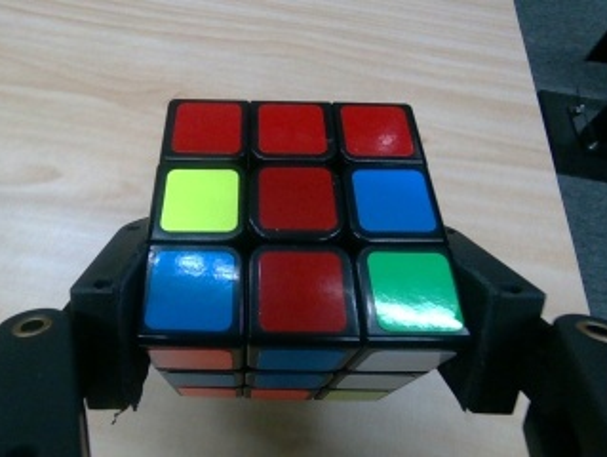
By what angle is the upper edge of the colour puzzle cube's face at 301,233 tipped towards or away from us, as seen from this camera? Away by 28°.
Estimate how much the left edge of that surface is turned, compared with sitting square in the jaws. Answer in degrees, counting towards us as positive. -1
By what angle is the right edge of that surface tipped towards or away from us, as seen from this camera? Away by 7°.
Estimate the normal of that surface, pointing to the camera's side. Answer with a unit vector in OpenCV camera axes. (0.12, -0.47, -0.87)
